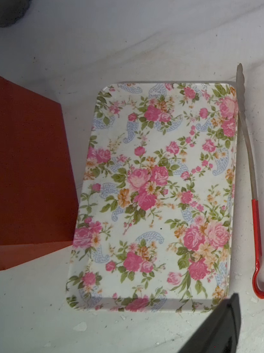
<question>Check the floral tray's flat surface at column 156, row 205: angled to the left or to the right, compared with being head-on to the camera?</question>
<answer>To the left</answer>
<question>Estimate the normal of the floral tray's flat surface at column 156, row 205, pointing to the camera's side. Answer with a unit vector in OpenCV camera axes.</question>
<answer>x=-0.61, y=-0.20, z=-0.77</answer>
